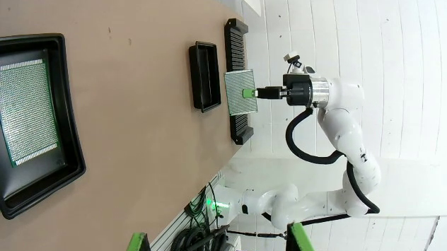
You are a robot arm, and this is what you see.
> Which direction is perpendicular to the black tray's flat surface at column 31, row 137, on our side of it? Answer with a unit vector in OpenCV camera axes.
(0.94, 0.00, -0.35)
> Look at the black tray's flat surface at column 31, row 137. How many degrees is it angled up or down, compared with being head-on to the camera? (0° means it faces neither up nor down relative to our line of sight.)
up by 1 degree
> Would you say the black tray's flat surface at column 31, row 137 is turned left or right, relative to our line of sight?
right
